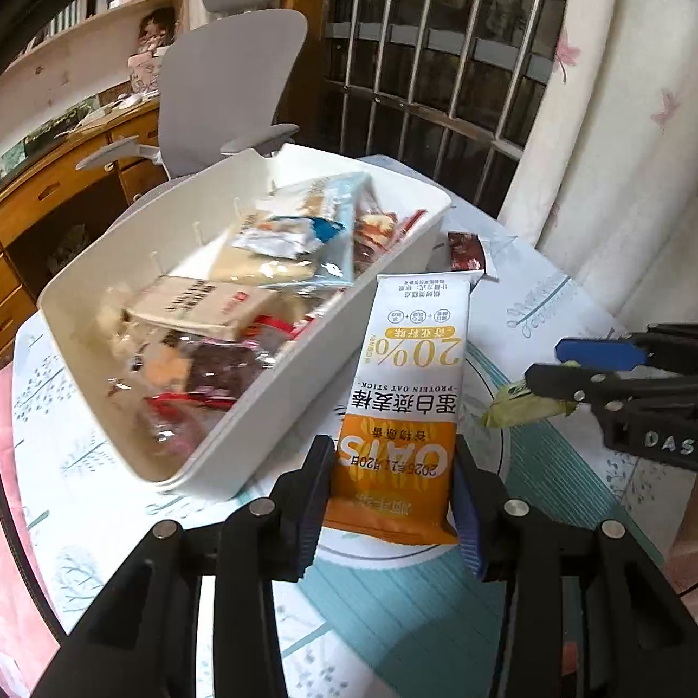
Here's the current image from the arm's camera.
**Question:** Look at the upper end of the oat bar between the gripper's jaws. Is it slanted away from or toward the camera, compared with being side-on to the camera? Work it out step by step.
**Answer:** Ends: upper [425, 263]; lower [377, 543]
Axis, lower to upper (right, down, forward): x=0.23, y=-0.85, z=0.47
Result: Away

